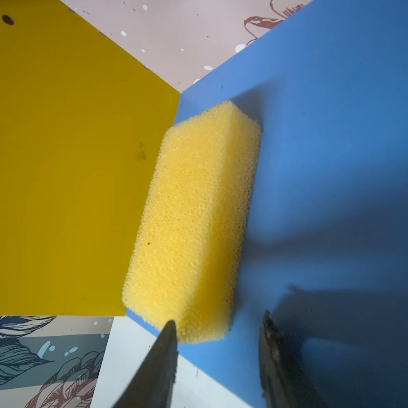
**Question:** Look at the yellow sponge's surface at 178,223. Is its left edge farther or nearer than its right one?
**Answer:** Farther.

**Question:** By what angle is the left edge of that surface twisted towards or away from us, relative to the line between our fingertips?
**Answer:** Away by 42 degrees.

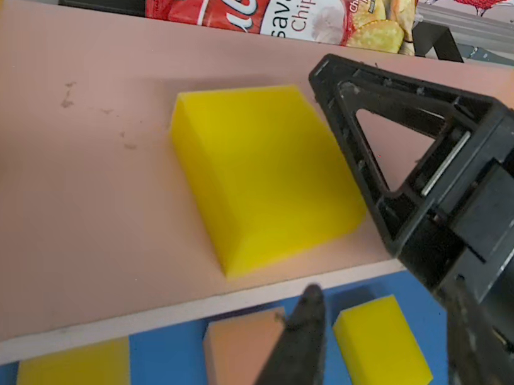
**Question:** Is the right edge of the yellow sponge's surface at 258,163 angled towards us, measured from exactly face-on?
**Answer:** No.

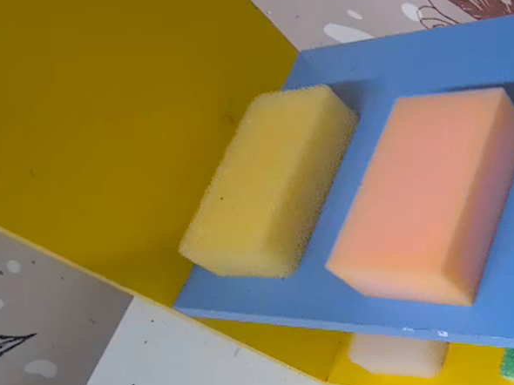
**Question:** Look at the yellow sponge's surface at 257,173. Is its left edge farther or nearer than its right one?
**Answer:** Farther.

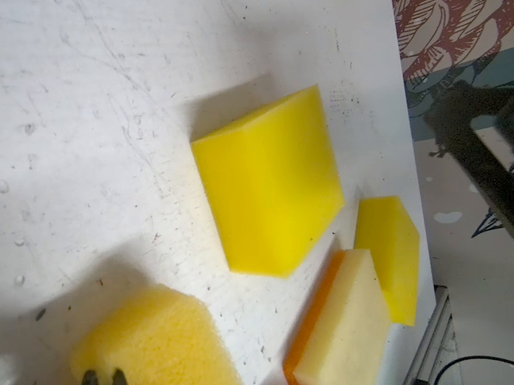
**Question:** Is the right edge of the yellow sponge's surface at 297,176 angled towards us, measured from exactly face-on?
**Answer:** No.

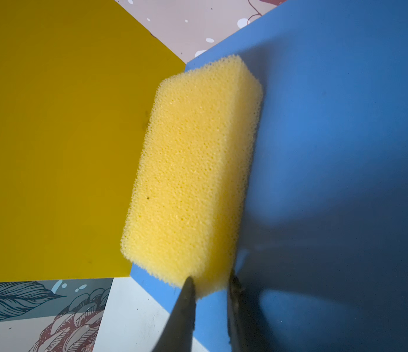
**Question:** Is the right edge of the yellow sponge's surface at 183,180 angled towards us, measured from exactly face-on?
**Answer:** Yes.

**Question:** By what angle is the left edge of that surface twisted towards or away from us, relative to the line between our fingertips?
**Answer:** Away by 36 degrees.

